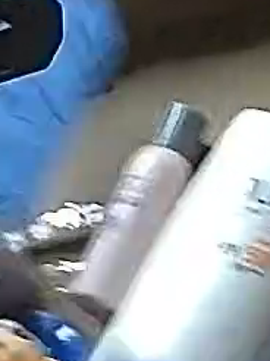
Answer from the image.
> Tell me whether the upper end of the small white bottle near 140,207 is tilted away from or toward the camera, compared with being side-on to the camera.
away from the camera
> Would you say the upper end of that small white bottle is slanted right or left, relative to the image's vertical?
right
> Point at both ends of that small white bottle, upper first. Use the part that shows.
192,107 and 88,306
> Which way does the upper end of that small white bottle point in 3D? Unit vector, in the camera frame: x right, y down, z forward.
(0.43, -0.80, 0.42)
